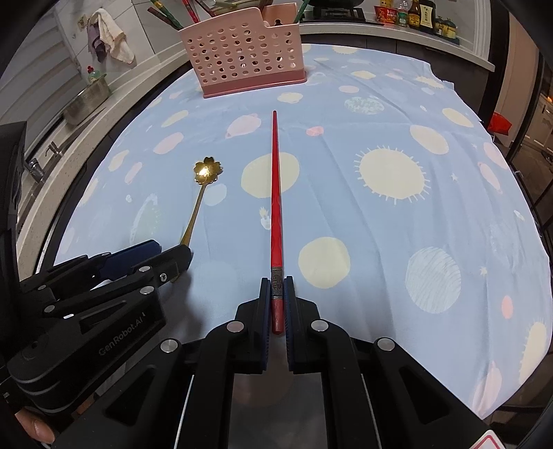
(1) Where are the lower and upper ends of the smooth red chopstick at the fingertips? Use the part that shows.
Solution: (278, 335) and (274, 110)
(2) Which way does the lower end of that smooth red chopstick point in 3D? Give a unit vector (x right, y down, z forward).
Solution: x=0.01, y=0.83, z=-0.55
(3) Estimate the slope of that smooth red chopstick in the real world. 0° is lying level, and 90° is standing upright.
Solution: 2 degrees.
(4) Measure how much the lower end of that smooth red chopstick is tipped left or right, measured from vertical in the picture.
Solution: 1 degree right.
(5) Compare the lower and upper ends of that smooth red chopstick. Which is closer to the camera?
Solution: Lower.
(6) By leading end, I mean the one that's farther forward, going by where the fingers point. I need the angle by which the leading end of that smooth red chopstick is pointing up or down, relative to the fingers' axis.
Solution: 44 degrees up.
